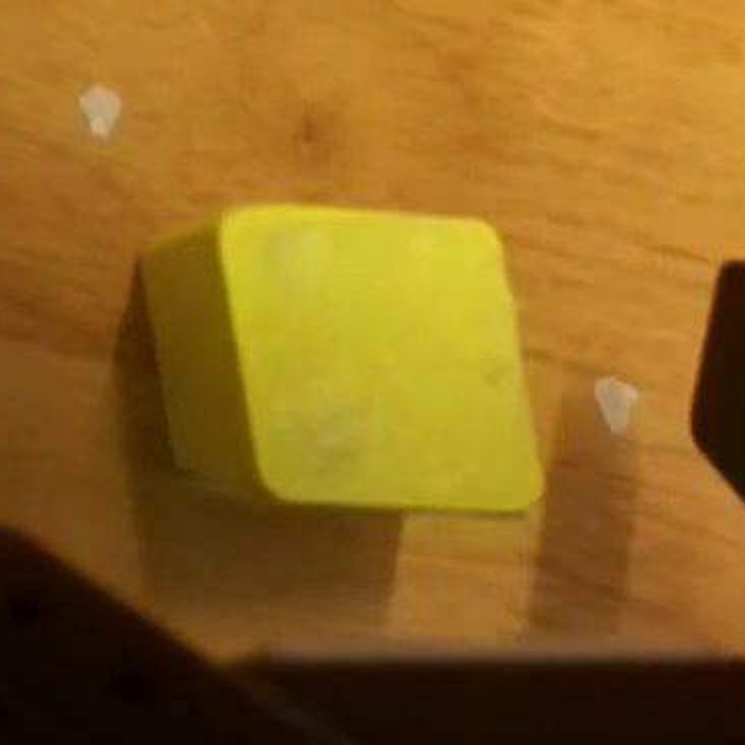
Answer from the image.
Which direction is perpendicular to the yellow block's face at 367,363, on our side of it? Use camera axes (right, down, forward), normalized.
(0.43, -0.07, -0.90)
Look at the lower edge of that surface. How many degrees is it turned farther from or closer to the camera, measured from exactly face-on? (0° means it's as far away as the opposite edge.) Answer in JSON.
{"direction": "closer", "degrees": 5}
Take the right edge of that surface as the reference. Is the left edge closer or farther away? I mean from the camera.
closer
